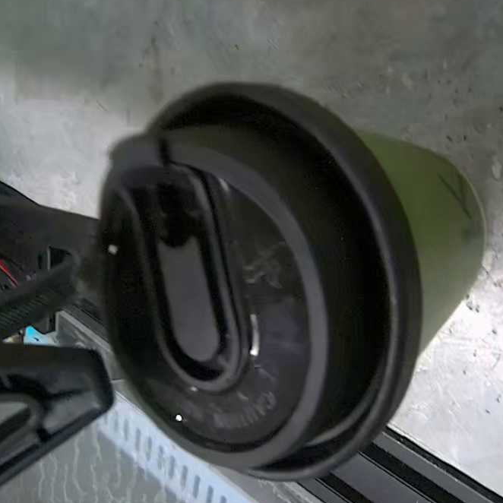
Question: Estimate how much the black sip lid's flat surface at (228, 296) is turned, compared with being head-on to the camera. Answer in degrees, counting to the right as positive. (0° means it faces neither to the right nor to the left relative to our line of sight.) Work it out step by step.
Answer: Normal (right, down, forward): [-0.57, 0.19, -0.80]
Result: -38

